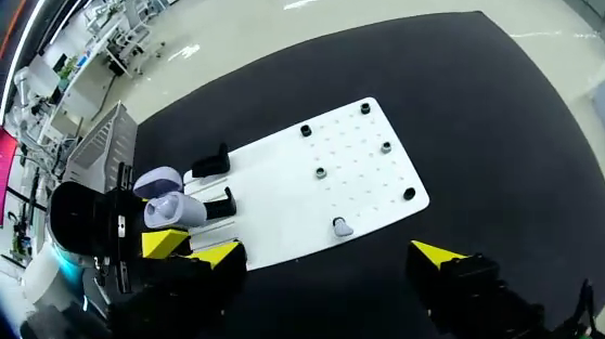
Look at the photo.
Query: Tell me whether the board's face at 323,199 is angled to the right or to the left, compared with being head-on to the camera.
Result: left
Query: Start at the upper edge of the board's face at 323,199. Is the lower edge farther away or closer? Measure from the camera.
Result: closer
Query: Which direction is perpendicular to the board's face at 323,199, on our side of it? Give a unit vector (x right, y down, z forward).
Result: (-0.26, -0.39, -0.89)
